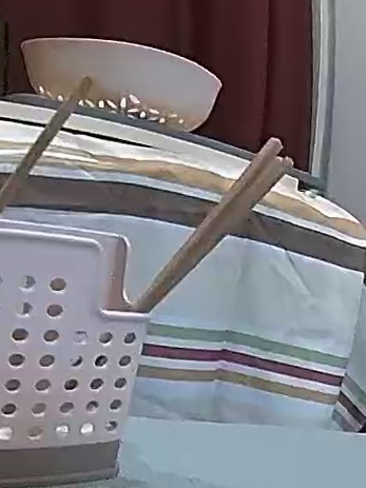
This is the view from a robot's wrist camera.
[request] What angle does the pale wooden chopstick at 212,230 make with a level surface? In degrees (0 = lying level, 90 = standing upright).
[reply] 58°
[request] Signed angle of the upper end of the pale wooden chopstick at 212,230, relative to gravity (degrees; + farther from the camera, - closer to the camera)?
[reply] 4
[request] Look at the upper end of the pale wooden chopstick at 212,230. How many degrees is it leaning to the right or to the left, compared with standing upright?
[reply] 32° right
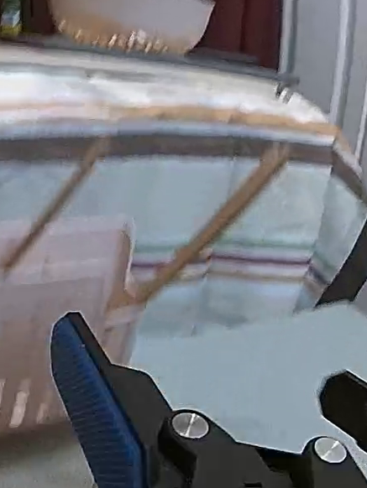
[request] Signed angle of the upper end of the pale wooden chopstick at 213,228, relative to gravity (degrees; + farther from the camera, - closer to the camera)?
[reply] 6
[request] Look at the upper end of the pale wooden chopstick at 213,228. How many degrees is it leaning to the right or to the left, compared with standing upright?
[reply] 32° right
